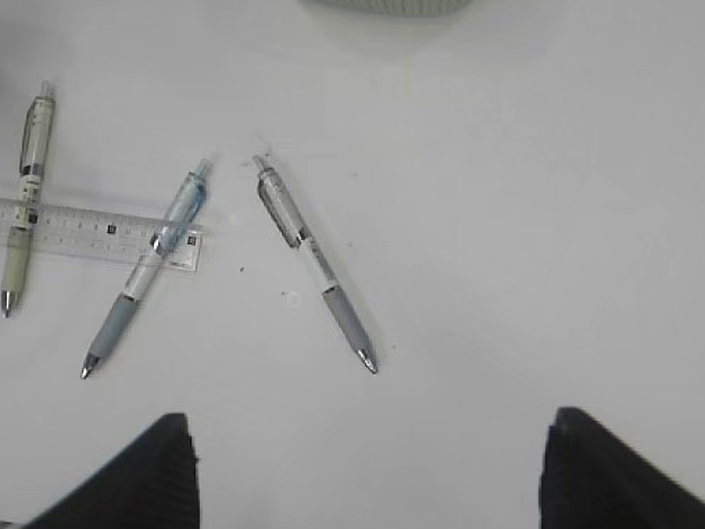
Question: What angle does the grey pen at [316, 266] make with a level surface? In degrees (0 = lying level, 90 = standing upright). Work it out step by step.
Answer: Ends: upper [253, 157]; lower [378, 371]
Axis, lower to upper (right, down, forward): [-0.50, -0.84, 0.20]
Up: [-0.13, -0.14, -0.98]
Result: 1 degree

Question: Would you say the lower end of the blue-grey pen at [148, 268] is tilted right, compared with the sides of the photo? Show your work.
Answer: Ends: lower [82, 378]; upper [211, 163]
Result: no

